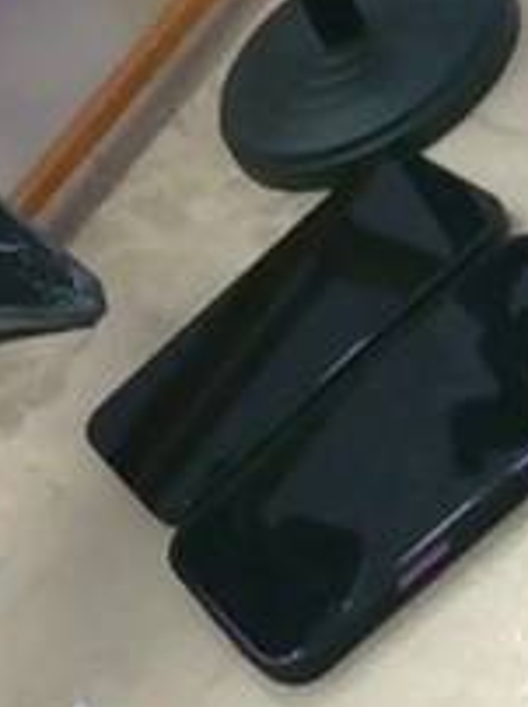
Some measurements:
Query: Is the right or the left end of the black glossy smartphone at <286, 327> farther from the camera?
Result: the right end
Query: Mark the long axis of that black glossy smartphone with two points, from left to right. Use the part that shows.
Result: <125, 482> and <460, 161>
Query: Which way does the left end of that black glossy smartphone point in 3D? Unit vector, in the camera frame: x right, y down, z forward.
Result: x=-0.71, y=0.69, z=-0.14
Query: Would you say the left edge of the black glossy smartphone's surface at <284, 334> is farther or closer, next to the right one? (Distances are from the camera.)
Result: farther
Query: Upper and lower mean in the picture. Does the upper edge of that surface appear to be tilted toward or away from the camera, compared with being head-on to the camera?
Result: away from the camera
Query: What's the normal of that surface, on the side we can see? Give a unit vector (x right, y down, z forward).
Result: x=-0.46, y=-0.62, z=-0.64
